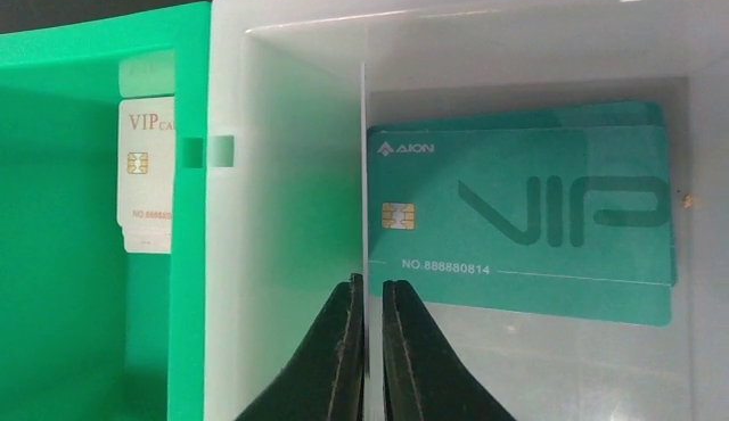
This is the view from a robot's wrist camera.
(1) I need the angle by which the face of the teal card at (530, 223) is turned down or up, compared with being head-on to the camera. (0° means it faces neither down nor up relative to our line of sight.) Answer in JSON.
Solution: {"direction": "down", "degrees": 8}
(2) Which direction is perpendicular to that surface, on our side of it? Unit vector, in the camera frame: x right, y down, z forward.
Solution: [-0.28, 0.11, -0.95]
